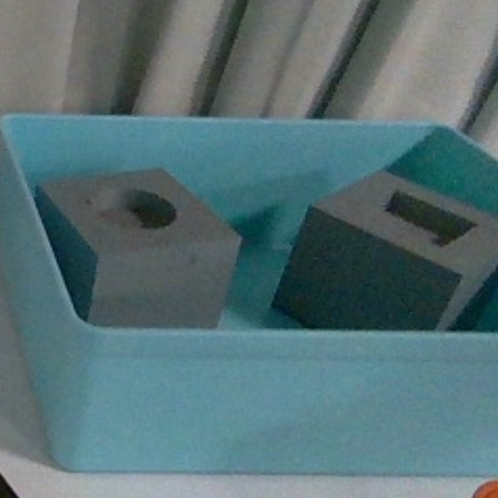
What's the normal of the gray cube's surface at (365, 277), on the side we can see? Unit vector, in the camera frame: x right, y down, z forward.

x=-0.51, y=0.30, z=-0.81

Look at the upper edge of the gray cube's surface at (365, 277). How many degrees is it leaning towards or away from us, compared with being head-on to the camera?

21° towards us

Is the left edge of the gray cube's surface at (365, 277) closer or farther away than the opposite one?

farther away

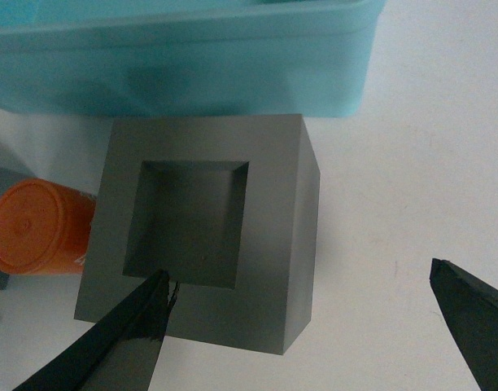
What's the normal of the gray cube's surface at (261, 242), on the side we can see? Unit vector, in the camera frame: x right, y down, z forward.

x=-0.29, y=-0.24, z=-0.92

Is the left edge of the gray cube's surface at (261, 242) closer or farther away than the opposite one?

farther away

